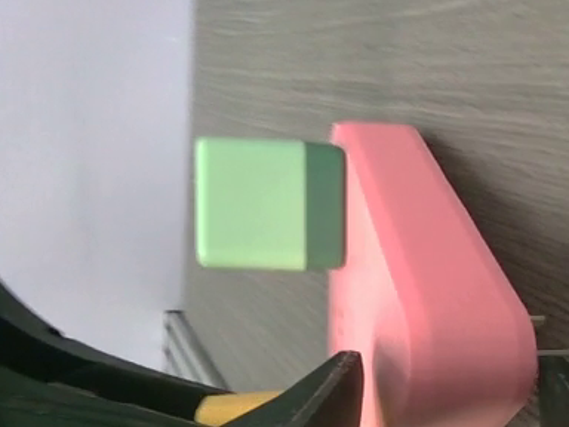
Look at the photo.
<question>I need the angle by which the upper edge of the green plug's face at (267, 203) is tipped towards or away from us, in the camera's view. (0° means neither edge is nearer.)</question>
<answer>7 degrees away.</answer>
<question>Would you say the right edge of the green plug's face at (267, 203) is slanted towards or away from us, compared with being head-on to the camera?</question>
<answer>Towards.</answer>
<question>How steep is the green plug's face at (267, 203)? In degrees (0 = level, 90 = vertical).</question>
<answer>55 degrees.</answer>
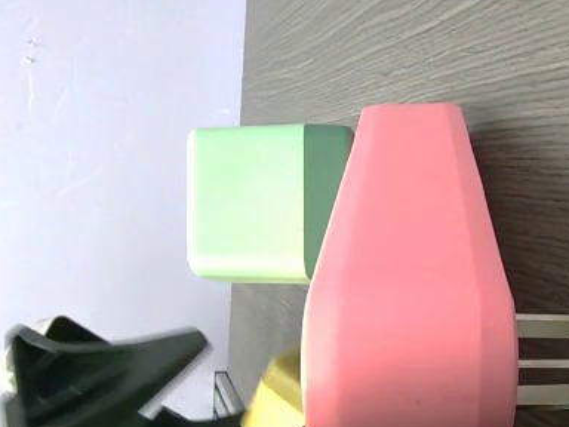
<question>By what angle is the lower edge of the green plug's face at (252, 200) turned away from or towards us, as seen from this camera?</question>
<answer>12 degrees towards.</answer>
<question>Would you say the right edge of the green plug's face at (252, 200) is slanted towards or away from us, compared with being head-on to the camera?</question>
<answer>Towards.</answer>
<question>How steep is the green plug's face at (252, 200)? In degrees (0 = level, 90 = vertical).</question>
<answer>54 degrees.</answer>
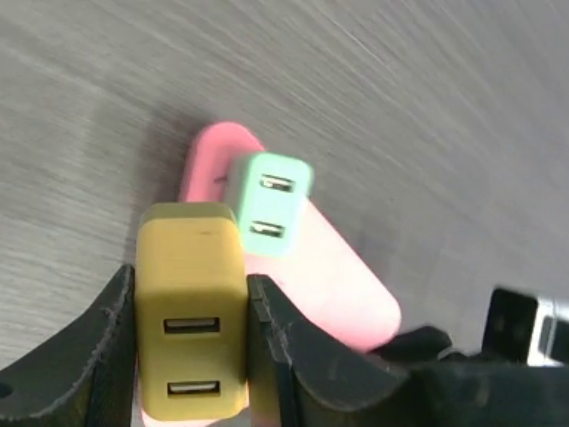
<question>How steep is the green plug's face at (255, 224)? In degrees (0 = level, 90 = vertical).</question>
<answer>21 degrees.</answer>
